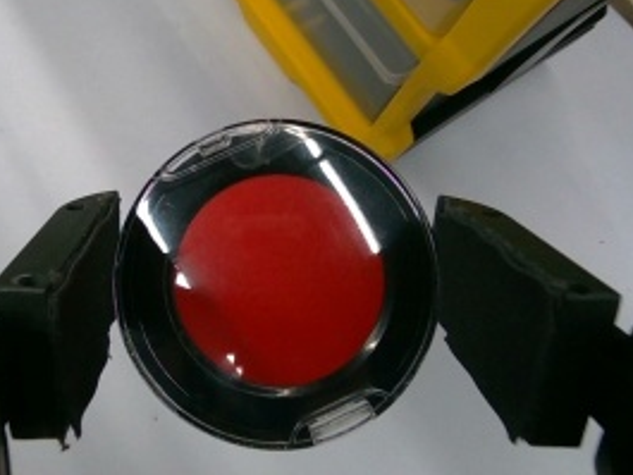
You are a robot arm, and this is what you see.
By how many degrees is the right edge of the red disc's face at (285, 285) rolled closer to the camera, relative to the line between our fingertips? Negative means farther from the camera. 1
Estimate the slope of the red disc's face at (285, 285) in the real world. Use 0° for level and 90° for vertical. 9°
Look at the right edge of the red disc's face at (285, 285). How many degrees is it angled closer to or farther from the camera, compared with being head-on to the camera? Farther by 6°
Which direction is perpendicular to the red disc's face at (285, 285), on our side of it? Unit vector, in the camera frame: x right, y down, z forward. x=0.17, y=0.00, z=-0.99
